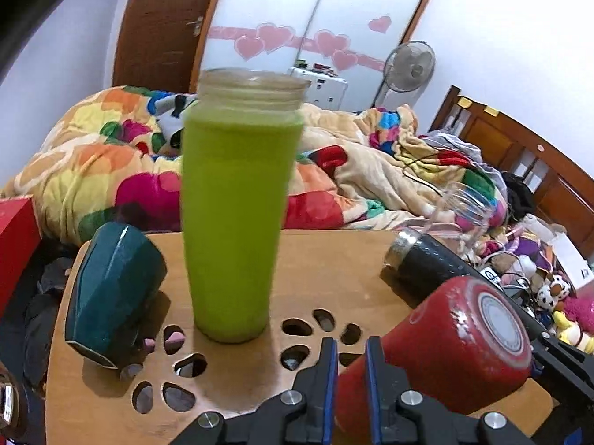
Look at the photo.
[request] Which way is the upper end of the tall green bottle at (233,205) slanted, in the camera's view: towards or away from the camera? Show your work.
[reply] Ends: upper (257,70); lower (232,343)
Axis, lower to upper (right, down, forward): x=0.19, y=-0.83, z=-0.53
Result: Towards
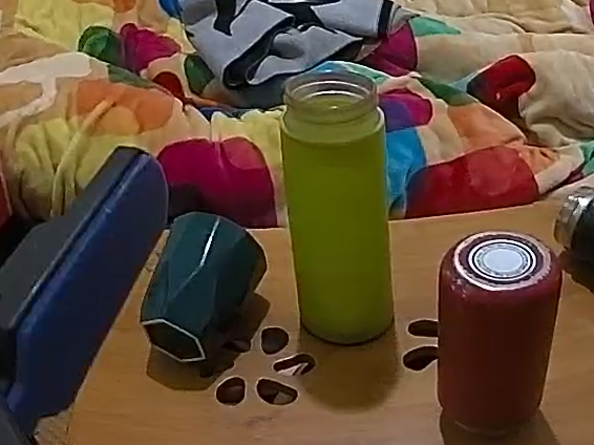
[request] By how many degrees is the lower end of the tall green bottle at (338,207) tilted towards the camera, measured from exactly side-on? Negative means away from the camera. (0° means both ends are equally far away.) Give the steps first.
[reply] Ends: lower (352,343); upper (327,68)
Axis, upper to lower (right, down, forward): x=0.09, y=0.83, z=0.55
Result: -34
